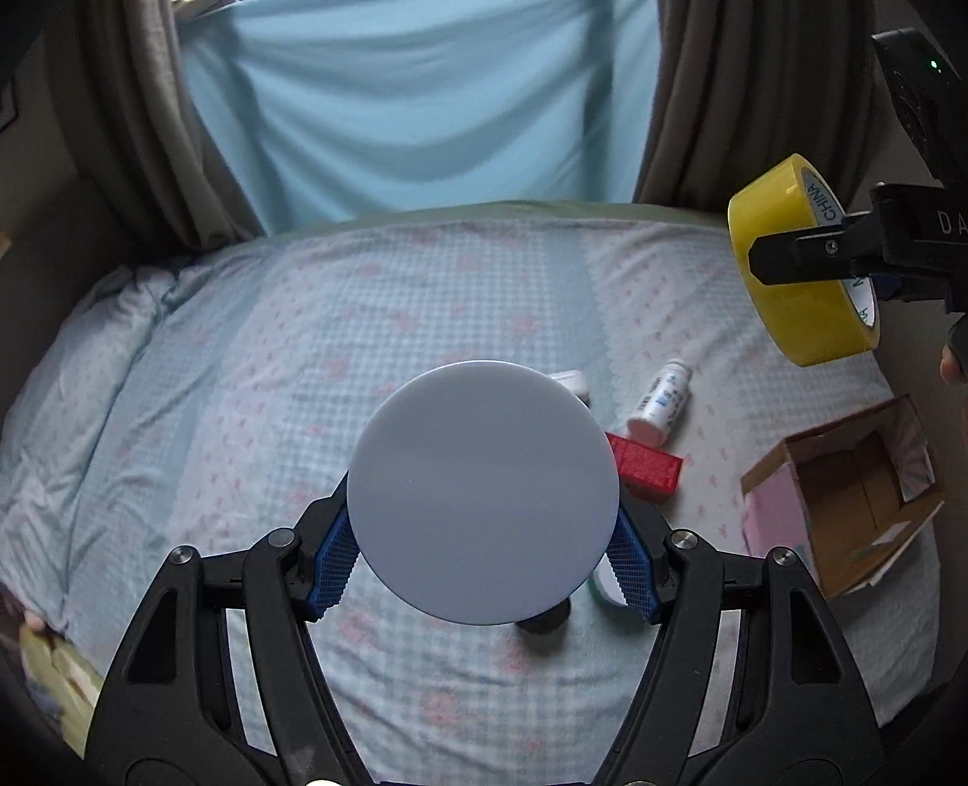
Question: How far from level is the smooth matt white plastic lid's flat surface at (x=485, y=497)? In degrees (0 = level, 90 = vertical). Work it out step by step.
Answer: Normal (right, down, forward): [0.01, -0.21, -0.98]
Up: [-0.08, -0.54, -0.84]
Result: 21 degrees

